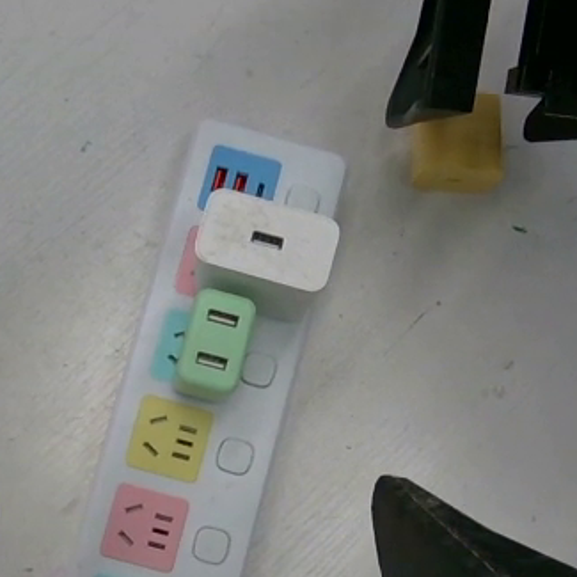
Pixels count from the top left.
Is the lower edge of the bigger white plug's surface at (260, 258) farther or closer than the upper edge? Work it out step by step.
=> Normal (right, down, forward): x=0.14, y=-0.27, z=-0.95
Result: Closer.
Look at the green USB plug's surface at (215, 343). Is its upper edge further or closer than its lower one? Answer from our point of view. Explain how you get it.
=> Normal (right, down, forward): x=0.18, y=-0.24, z=-0.95
Result: Further.
